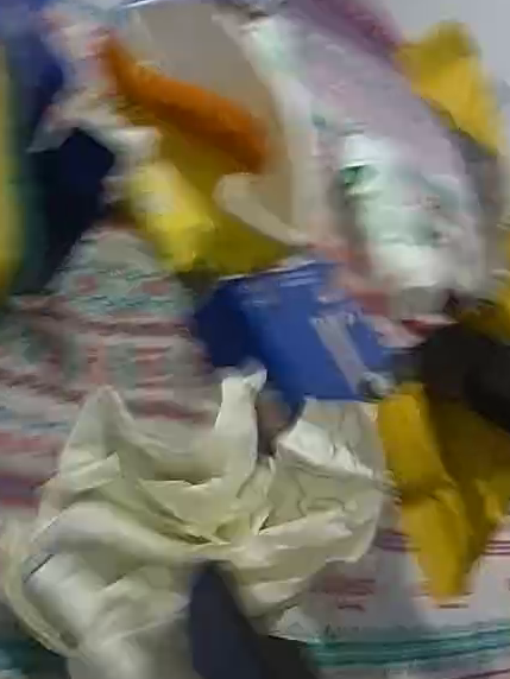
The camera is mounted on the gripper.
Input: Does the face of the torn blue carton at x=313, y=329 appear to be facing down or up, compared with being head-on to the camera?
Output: up
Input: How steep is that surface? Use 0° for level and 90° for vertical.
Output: 9°
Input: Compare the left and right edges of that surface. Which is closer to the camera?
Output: the left edge
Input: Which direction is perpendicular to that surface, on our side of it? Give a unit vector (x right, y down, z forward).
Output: (0.50, -0.56, -0.67)
